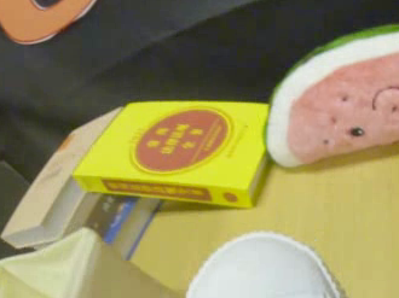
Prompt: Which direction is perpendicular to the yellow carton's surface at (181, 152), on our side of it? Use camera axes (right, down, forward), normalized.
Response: x=-0.23, y=-0.72, z=-0.66

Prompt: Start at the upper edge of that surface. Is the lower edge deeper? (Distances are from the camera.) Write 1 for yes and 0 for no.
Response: 0

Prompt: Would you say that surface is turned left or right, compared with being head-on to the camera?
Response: left

